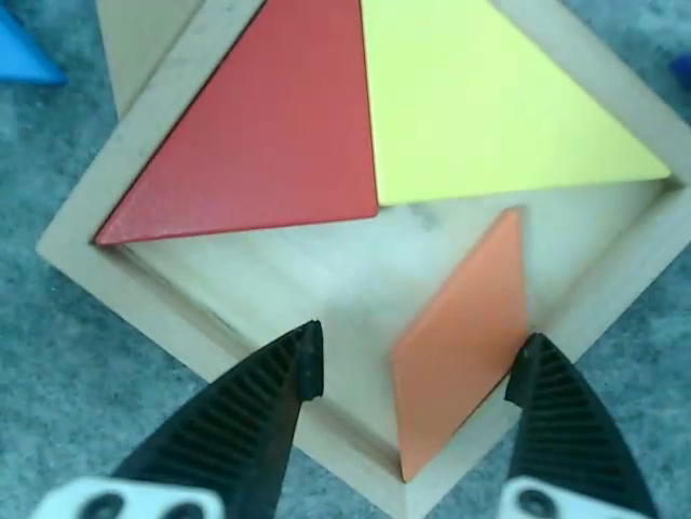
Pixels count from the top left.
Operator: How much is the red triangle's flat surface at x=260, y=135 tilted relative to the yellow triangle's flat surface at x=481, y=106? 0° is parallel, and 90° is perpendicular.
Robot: 2°
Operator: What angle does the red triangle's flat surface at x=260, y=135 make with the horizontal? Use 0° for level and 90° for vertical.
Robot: 2°
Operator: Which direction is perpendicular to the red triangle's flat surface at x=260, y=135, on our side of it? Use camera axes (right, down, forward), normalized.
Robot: [-0.04, 0.15, -0.99]
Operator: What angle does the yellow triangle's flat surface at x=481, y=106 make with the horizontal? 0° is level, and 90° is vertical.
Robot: 2°
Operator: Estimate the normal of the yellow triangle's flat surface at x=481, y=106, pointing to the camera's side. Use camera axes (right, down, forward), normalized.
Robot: [-0.01, 0.18, -0.98]
